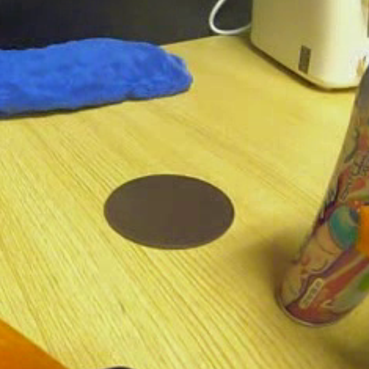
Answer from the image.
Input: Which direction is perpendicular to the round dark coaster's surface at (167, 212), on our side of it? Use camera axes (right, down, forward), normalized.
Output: (0.17, -0.83, -0.53)
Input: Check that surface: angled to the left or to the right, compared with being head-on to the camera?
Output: Right.
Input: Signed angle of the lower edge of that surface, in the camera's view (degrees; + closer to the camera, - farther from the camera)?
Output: 54
